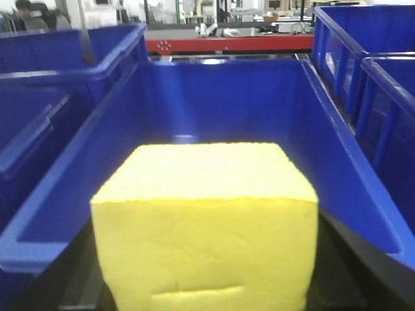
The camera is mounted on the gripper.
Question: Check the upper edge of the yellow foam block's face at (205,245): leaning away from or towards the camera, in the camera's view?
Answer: Towards the camera

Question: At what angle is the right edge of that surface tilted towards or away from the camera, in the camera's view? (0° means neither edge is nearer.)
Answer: Away from the camera by 3°

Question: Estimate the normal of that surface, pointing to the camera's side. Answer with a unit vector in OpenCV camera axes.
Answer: (0.04, 0.38, -0.92)

